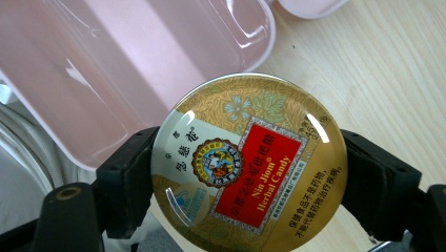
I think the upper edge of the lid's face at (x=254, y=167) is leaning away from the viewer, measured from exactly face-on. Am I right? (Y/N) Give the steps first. Normal (right, down, forward): x=-0.03, y=0.16, z=-0.99
Result: N
